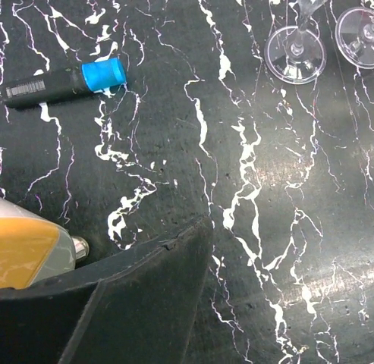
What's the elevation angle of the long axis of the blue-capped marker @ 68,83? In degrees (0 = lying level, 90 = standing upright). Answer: 3°
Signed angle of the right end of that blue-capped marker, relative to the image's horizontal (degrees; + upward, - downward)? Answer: 13
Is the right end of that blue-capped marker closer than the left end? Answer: yes
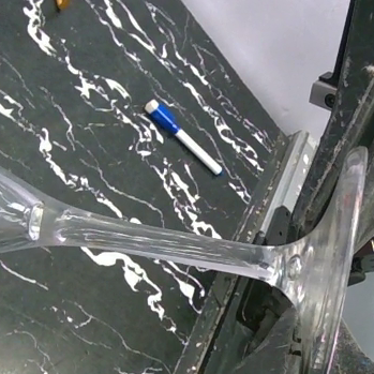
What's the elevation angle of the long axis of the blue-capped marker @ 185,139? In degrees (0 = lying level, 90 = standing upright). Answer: 3°
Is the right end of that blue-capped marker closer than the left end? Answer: no
